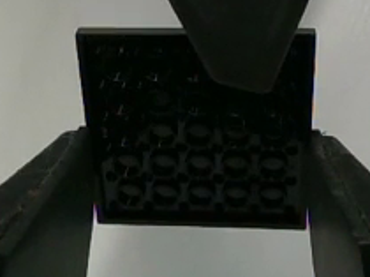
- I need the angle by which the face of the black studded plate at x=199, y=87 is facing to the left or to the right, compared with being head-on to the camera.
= 4 deg left.
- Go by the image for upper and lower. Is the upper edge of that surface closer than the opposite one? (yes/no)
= Yes.
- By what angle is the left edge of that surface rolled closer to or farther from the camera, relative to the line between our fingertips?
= 2 deg farther.
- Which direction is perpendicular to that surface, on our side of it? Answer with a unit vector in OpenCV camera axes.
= (-0.09, 0.46, -0.88)
